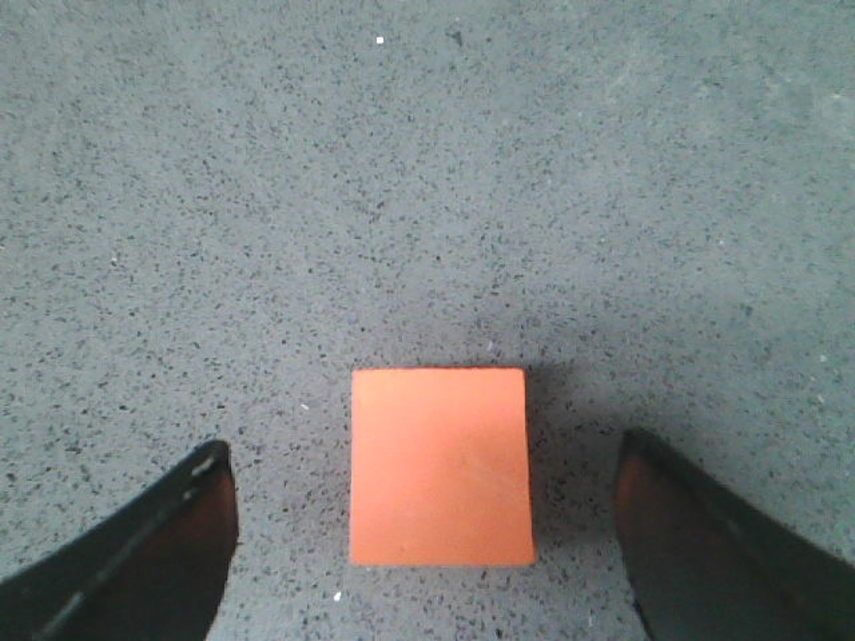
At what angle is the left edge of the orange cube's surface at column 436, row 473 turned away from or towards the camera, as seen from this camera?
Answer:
Towards the camera by 2 degrees
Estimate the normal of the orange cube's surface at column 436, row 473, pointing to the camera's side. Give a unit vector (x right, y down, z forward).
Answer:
[0.02, -0.34, -0.94]
